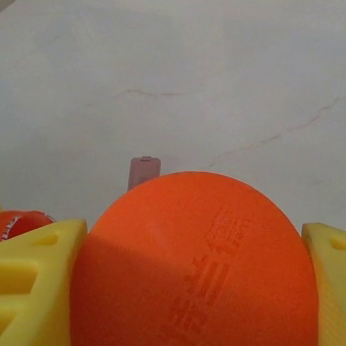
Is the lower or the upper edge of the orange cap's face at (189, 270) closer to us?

lower

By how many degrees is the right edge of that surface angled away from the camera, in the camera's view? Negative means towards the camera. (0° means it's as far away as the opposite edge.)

2

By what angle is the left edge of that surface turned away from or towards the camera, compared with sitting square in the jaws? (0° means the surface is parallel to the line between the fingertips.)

2° towards

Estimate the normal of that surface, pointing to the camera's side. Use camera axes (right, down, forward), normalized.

(0.00, -0.36, -0.93)

